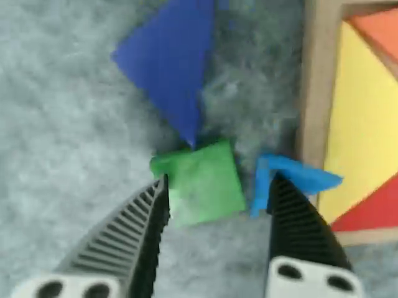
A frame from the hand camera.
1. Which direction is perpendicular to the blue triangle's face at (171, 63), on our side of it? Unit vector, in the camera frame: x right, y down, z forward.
[0.00, 0.41, -0.91]
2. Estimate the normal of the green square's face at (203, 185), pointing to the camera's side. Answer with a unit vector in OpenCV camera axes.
[0.01, 0.42, -0.91]
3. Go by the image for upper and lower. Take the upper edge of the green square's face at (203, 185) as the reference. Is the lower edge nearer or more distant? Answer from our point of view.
more distant
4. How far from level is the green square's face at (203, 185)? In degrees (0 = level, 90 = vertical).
1°
